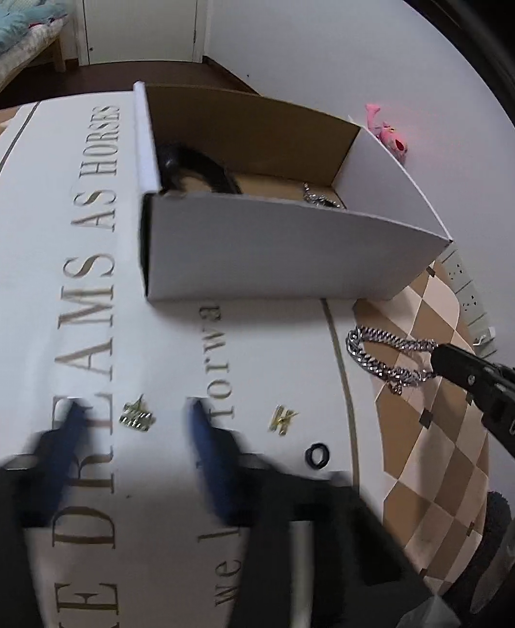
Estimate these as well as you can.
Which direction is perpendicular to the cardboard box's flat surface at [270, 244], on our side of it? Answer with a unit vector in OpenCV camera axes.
(0.20, 0.90, -0.39)
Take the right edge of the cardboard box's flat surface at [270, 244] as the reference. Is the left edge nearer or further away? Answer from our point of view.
nearer
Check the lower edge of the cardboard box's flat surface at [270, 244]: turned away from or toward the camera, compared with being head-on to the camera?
away
